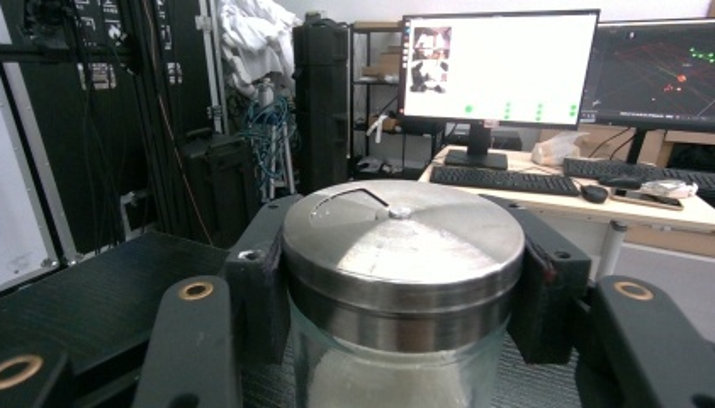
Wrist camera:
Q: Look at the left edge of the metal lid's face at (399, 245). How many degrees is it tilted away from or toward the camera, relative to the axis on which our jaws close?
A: 1° toward.
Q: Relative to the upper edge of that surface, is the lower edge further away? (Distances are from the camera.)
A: No.
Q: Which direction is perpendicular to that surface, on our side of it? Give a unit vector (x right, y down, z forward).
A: x=0.02, y=-0.90, z=-0.44
